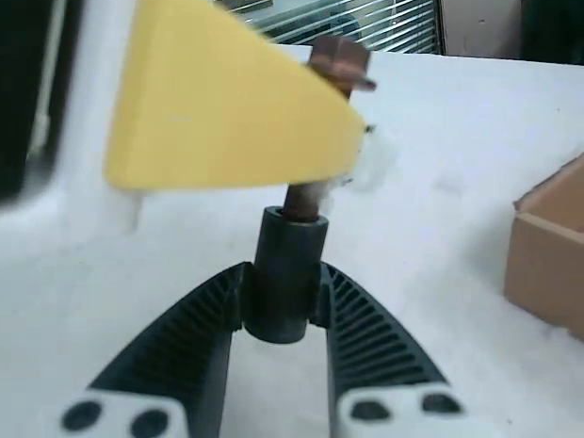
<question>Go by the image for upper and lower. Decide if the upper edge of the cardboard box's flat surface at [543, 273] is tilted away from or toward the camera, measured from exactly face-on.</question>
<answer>toward the camera</answer>
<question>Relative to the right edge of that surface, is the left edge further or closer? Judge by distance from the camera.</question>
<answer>further</answer>
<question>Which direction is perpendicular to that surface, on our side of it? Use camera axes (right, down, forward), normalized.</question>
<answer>(-0.80, 0.47, -0.38)</answer>
